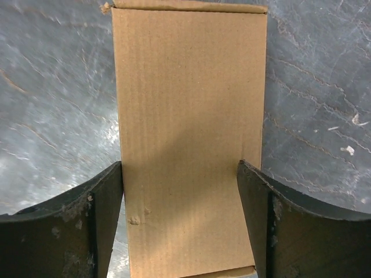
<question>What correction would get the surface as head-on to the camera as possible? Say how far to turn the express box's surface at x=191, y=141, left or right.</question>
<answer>Turn it left by 11°</answer>
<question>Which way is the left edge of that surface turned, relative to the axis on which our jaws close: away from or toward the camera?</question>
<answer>Toward the camera</answer>
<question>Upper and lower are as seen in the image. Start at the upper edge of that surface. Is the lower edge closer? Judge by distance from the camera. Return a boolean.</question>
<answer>False</answer>
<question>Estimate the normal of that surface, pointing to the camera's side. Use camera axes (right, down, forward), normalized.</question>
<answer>[0.17, 0.18, -0.97]</answer>
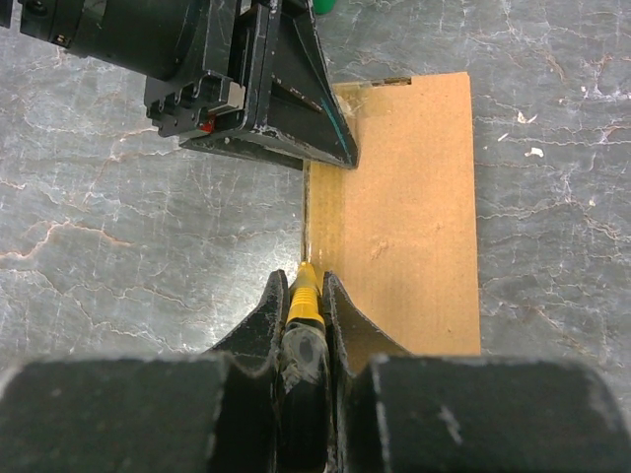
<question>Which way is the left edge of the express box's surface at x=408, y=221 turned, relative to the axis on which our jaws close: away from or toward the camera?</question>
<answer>Away from the camera</answer>
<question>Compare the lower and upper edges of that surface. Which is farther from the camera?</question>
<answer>The upper edge</answer>
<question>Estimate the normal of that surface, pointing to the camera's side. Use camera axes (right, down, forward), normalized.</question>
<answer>[-0.17, -0.11, -0.98]</answer>
